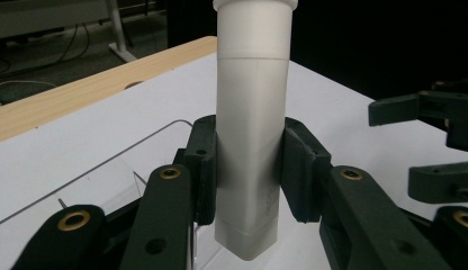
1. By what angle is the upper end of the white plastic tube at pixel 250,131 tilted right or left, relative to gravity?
left by 12 deg
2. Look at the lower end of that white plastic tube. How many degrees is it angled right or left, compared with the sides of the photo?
left by 4 deg
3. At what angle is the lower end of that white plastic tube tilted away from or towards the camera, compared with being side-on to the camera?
away from the camera by 6 deg
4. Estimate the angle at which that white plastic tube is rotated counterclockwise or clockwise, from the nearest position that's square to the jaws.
clockwise by 3 deg
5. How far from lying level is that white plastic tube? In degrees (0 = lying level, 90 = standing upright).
50 deg
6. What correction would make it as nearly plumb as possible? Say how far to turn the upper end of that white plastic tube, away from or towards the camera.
turn it towards the camera by 39 deg
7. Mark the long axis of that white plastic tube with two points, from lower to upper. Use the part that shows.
242,259 and 258,0
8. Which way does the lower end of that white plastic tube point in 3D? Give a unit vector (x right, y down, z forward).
(-0.06, 0.99, 0.10)
